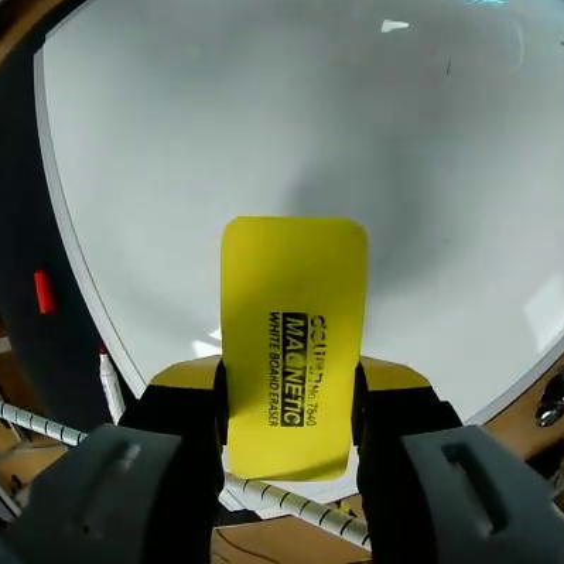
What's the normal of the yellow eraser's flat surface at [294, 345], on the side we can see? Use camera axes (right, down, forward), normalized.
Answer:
(0.01, 0.10, -0.99)
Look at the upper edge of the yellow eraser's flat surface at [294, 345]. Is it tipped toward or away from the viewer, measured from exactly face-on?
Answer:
Toward.
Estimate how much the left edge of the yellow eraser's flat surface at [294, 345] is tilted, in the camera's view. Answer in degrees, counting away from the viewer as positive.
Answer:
-3
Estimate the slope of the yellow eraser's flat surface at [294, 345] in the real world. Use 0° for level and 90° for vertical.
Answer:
6 degrees.
